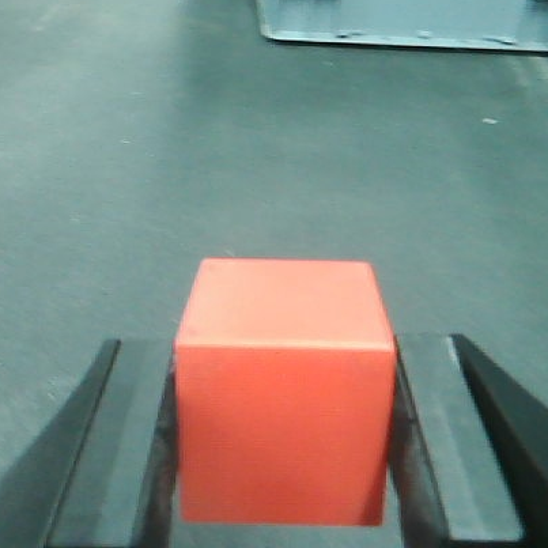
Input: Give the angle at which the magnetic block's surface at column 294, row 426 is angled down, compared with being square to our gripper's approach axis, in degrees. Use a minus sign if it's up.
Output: -2
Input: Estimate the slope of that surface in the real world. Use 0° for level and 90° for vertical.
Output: 74°
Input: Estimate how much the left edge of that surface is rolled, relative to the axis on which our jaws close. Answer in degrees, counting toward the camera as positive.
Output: -1
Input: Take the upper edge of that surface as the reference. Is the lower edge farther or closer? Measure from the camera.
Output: Farther
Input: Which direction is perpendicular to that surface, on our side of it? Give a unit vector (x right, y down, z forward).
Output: [-0.01, 0.43, -0.90]
